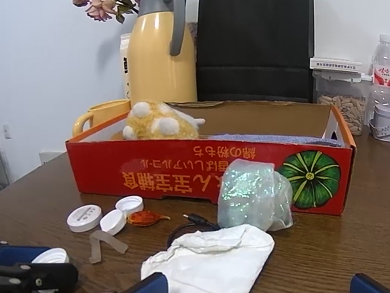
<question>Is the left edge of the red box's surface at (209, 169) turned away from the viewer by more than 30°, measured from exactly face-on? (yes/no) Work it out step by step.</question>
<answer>Normal (right, down, forward): x=-0.36, y=0.36, z=-0.86
Result: No.</answer>
